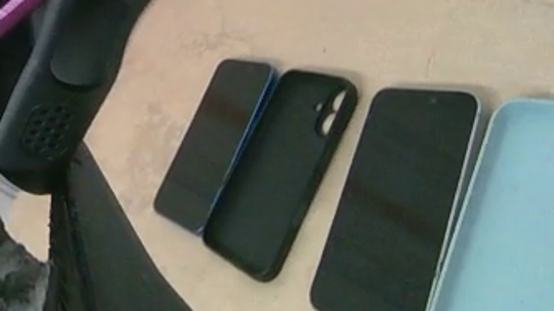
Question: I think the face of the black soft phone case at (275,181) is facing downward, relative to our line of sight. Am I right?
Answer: no

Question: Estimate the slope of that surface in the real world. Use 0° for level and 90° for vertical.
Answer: 1°

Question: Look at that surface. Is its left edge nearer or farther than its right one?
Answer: farther

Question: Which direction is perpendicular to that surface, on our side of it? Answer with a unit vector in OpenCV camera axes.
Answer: [-0.62, -0.42, -0.66]

